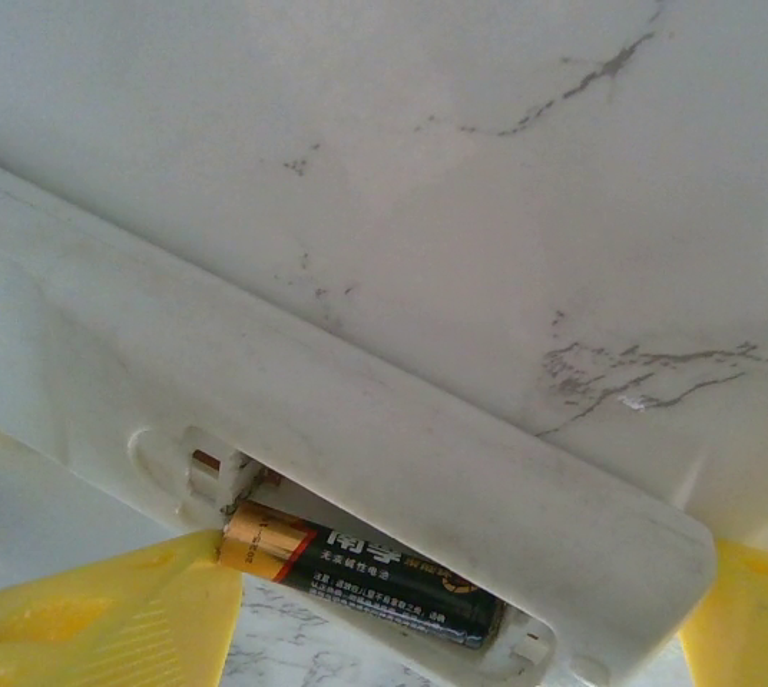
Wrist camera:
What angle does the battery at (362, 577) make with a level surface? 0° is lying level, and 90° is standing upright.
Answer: 4°
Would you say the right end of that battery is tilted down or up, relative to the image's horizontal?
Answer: Down
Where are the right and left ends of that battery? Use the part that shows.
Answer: (498, 624) and (225, 529)
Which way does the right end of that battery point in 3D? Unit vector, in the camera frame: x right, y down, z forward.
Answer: [0.93, 0.28, -0.22]
